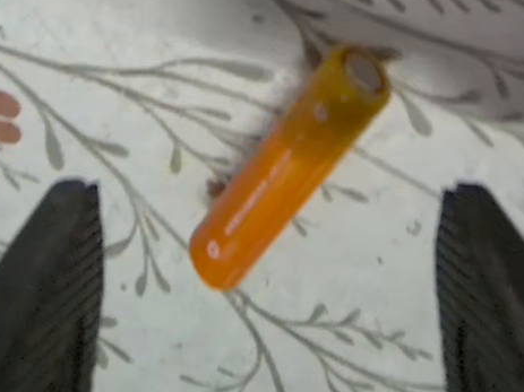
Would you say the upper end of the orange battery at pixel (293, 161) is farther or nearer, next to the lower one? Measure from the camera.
Nearer.

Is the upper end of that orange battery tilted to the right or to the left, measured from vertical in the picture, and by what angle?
38 deg to the right.

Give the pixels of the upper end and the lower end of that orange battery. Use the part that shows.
(375, 55) and (202, 279)

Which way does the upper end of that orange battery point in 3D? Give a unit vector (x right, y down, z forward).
[0.53, -0.58, -0.61]

